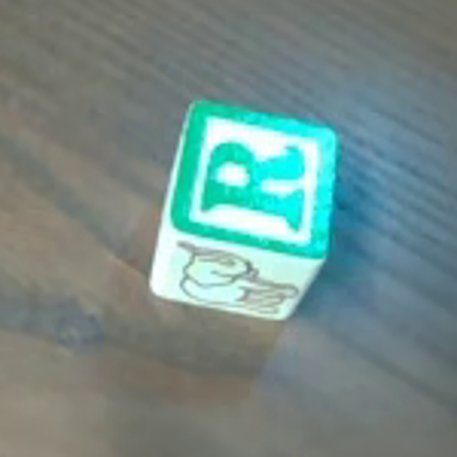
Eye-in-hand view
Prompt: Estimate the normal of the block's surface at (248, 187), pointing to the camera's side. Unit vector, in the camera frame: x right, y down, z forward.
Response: [0.16, -0.42, -0.89]

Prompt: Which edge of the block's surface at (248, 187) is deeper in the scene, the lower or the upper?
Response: upper

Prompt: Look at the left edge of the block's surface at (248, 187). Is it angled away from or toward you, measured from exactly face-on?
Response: toward

